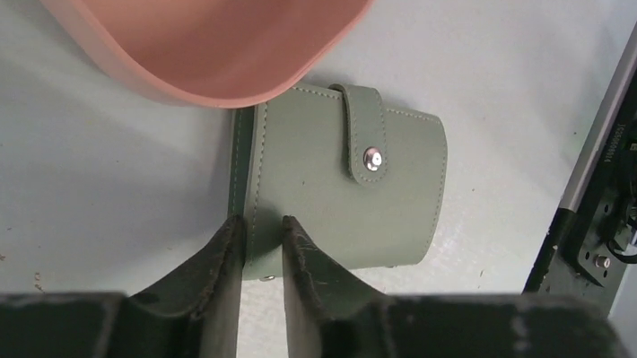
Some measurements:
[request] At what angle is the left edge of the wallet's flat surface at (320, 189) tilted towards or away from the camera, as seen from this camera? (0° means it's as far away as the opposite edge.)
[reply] Towards by 37 degrees
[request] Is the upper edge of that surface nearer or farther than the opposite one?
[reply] Nearer
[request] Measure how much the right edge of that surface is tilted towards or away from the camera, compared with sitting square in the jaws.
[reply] Away by 29 degrees
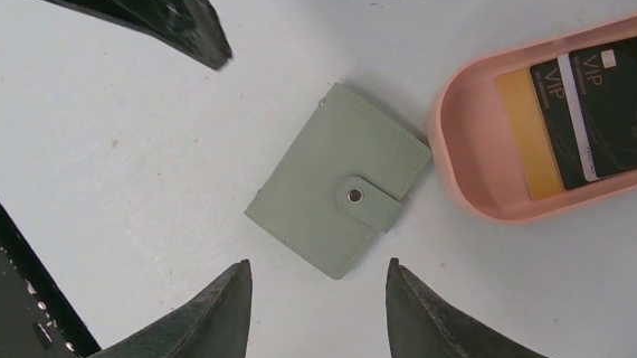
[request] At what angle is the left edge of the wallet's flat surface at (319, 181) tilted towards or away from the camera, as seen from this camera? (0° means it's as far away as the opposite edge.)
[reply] Away by 5 degrees
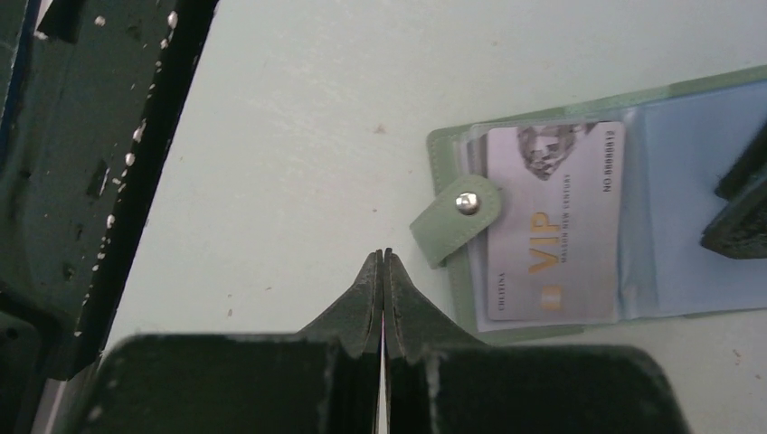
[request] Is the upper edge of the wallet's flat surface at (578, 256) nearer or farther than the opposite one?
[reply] Nearer
